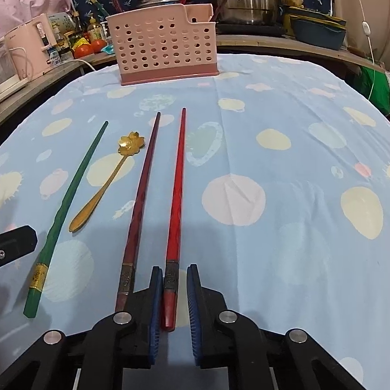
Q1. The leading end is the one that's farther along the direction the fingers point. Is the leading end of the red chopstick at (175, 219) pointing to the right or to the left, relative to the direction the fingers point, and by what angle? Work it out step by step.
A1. Ends: upper (184, 108); lower (167, 331)
Axis, lower to upper (right, down, forward): [0.00, -0.71, 0.71]
Fingers: [-0.08, -0.16, 0.98]
Result: right by 4°

